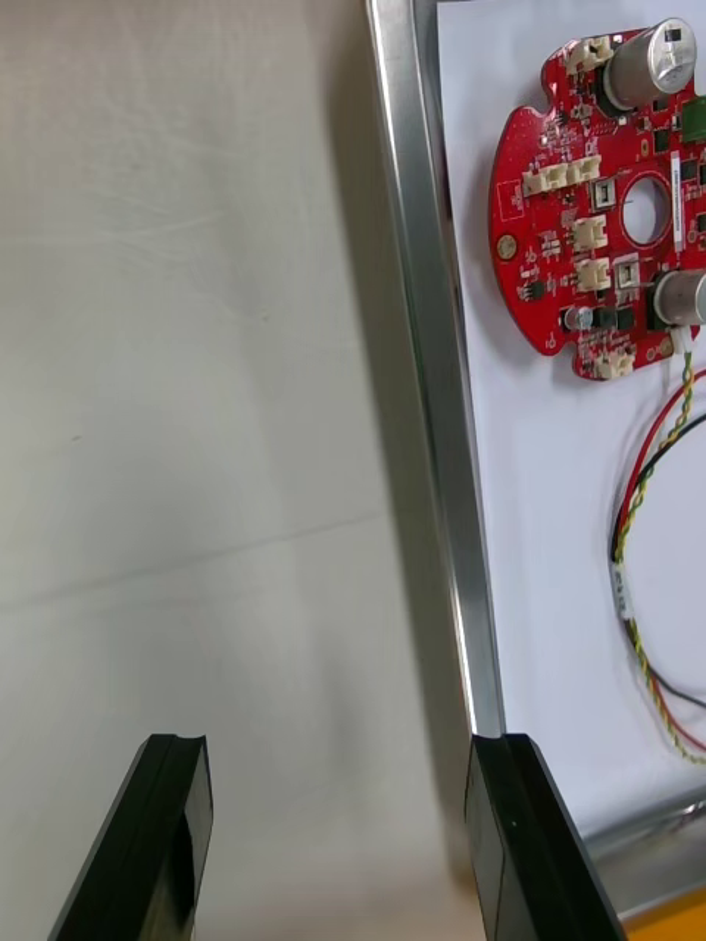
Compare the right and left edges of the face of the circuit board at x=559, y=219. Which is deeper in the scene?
The right edge

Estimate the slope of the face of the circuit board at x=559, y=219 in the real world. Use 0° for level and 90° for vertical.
1 deg

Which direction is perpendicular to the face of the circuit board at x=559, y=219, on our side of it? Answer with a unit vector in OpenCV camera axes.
[0.23, 0.26, -0.94]

